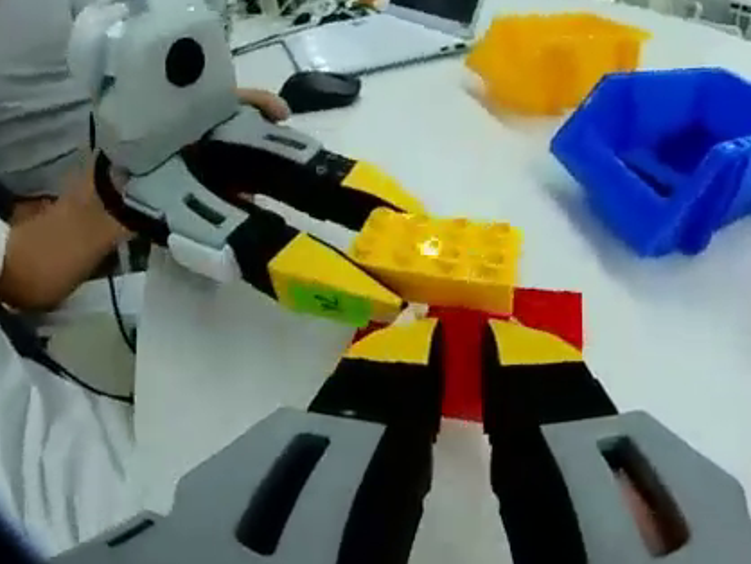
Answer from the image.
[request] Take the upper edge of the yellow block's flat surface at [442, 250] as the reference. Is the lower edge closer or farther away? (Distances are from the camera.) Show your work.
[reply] Normal (right, down, forward): x=-0.20, y=-0.56, z=-0.80
Result: closer
